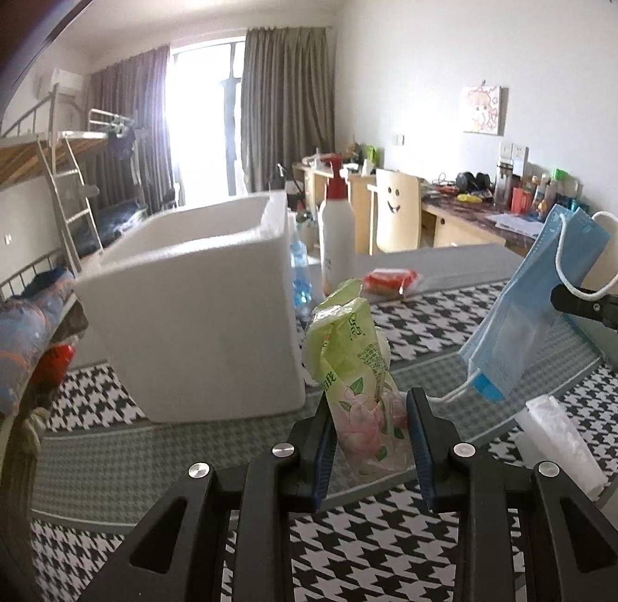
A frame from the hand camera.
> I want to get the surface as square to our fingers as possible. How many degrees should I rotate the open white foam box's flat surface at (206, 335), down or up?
turn it 21° up
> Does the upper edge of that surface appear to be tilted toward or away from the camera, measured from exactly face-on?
toward the camera
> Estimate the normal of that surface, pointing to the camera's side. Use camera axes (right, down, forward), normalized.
[0.08, 0.52, -0.85]
